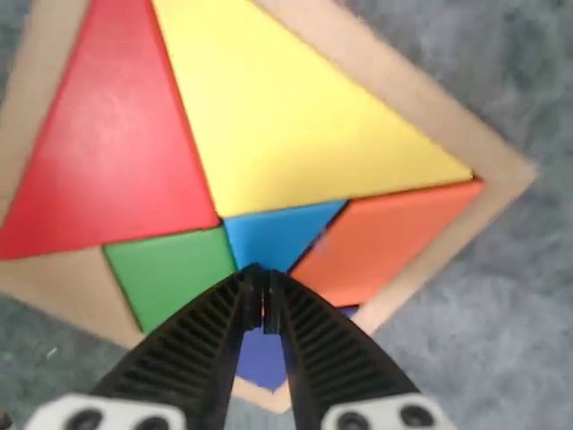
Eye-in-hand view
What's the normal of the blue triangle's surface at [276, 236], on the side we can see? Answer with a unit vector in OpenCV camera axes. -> x=-0.03, y=0.49, z=-0.87
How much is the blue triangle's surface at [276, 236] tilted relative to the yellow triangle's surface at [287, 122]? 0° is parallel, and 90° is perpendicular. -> 1°
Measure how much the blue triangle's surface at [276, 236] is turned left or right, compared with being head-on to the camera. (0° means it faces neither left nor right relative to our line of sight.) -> 4° left
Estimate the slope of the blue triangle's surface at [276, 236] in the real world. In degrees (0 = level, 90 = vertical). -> 1°
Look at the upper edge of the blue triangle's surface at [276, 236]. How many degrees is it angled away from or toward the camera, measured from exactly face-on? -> 32° toward
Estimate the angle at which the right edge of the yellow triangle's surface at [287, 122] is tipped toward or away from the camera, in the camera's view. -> 2° toward
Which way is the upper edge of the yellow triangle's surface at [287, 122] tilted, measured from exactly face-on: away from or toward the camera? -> toward
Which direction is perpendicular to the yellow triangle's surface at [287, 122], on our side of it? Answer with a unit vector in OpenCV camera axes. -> x=-0.04, y=0.48, z=-0.88
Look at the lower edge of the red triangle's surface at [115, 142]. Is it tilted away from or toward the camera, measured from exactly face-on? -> away
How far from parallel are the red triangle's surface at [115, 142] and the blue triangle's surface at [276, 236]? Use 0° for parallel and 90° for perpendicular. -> 1°
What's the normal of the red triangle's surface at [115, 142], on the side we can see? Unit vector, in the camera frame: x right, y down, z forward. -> x=-0.04, y=0.47, z=-0.88
